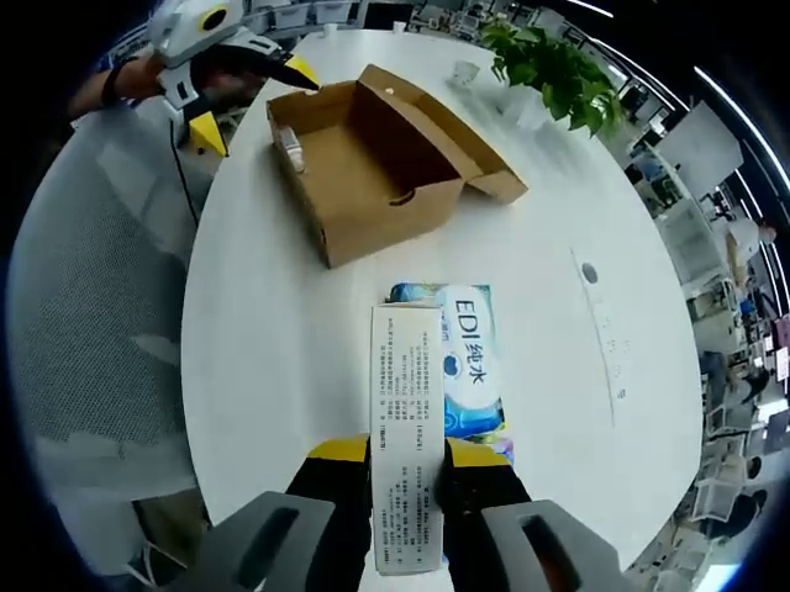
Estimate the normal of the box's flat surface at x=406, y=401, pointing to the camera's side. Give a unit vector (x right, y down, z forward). x=0.04, y=-0.38, z=-0.92
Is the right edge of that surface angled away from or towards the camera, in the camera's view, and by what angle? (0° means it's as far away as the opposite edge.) away by 5°
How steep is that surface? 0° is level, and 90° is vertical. 6°
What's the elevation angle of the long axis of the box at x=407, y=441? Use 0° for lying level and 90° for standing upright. 1°
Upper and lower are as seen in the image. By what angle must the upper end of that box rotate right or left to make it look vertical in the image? turn it right by 1°
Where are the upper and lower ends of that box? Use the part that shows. x=405, y=305 and x=409, y=574
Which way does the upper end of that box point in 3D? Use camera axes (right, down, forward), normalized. x=0.01, y=-0.93, z=0.36
